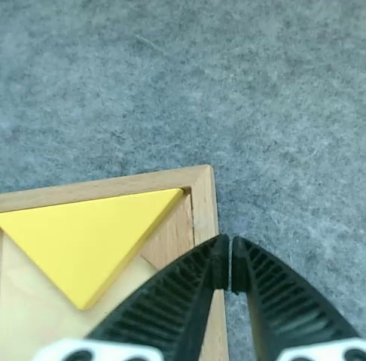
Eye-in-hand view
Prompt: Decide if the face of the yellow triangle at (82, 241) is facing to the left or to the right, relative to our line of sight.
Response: To the left.

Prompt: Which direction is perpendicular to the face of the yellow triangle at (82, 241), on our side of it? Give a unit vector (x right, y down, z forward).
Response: [-0.34, -0.24, -0.91]

